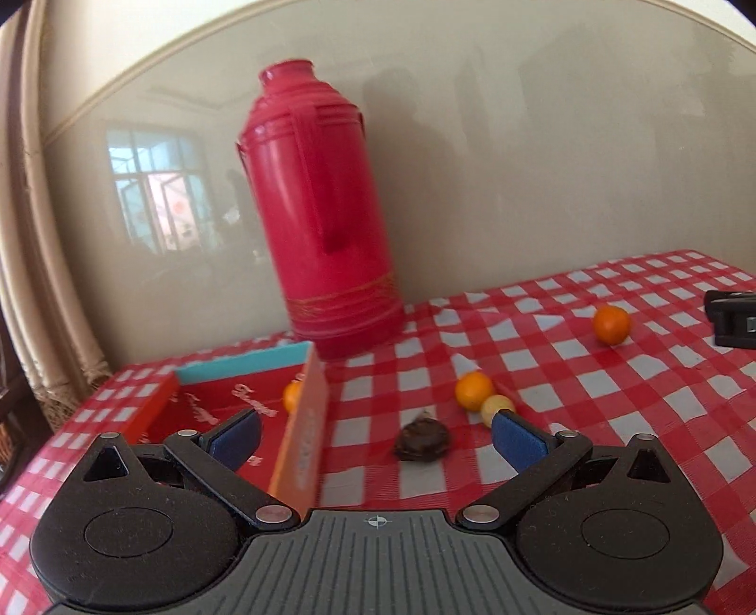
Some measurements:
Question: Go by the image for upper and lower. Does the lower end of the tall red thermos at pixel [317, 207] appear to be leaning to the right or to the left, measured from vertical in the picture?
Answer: Right.

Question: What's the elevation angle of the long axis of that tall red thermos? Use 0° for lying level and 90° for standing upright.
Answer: 87°.

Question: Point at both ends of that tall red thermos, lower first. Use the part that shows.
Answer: [362, 352] and [276, 63]

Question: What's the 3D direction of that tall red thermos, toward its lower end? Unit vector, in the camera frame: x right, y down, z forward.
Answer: x=0.25, y=0.90, z=0.37

